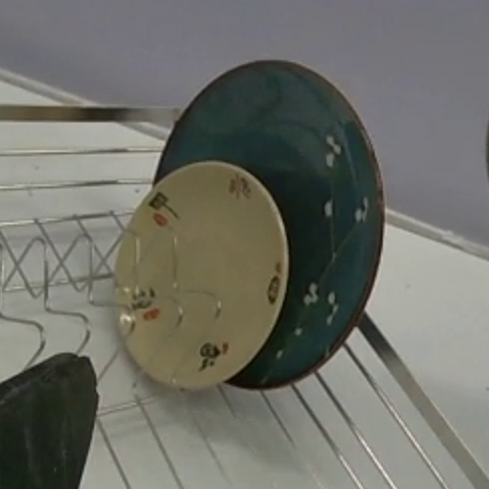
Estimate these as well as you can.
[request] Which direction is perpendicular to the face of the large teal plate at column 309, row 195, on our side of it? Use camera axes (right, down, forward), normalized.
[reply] (-0.72, -0.01, -0.69)
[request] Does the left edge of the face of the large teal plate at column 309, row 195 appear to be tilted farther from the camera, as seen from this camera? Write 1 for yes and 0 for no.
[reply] 1
